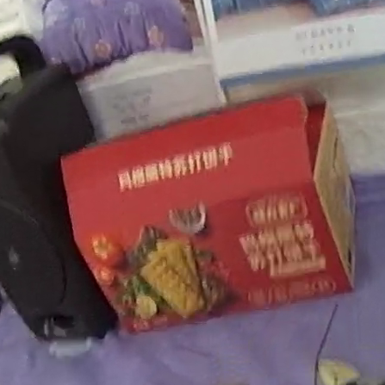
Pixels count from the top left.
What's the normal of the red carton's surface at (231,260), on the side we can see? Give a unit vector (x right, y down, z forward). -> [-0.27, 0.53, -0.80]
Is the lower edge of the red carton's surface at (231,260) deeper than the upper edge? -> Yes
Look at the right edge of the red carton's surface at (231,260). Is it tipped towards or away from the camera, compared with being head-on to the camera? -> Towards
